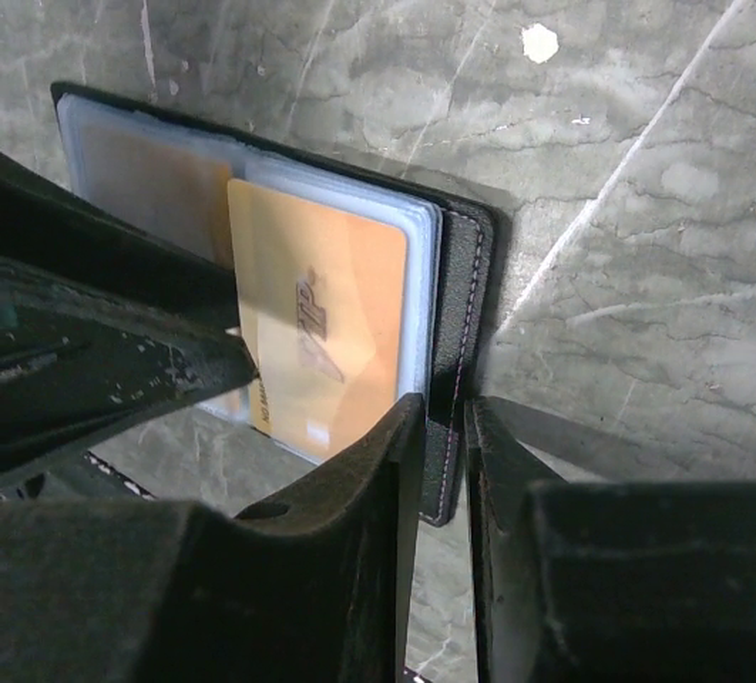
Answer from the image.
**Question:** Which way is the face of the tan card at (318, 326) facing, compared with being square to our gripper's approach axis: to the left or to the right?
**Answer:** to the left

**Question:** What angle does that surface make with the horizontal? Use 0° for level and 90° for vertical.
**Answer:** 2°

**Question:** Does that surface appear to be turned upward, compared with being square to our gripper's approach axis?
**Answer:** yes

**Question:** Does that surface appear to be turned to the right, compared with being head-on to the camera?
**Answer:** no

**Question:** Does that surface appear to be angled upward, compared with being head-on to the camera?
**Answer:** no

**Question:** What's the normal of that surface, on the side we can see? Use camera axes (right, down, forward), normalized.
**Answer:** (-0.56, 0.41, -0.72)

